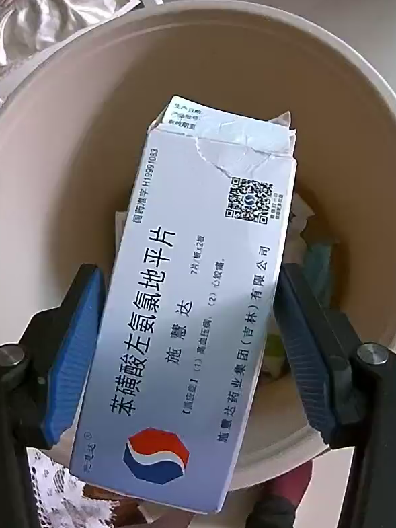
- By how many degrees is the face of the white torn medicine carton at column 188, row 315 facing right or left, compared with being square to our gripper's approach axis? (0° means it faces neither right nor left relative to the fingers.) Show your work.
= Normal (right, down, forward): [-0.03, -0.15, -0.99]
Fingers: [-0.04, -0.46, 0.88]
Result: Left by 5 deg.
